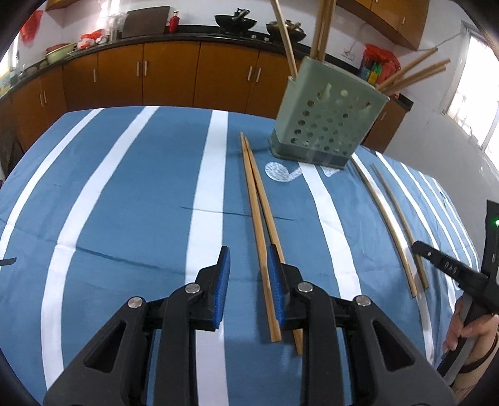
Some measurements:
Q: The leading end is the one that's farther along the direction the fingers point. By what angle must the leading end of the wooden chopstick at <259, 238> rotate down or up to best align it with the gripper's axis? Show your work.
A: Ends: upper <242, 134>; lower <275, 341>
Axis, lower to upper (right, down, forward): [-0.11, -0.79, 0.61]
Fingers: [-0.01, -0.27, 0.96]
Result: turn it down by 37°
